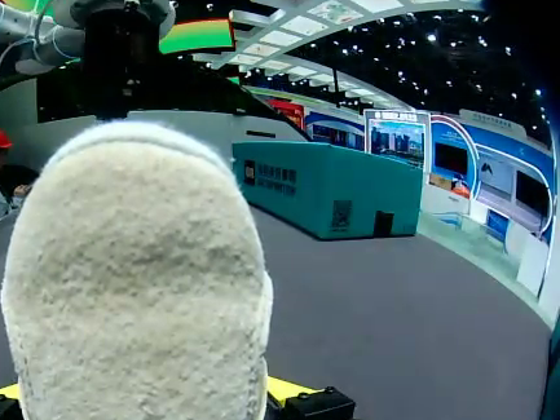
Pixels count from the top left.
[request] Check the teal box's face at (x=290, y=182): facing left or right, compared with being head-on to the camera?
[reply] left
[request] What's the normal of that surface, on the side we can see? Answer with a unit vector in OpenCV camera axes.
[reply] (-0.85, 0.02, -0.53)
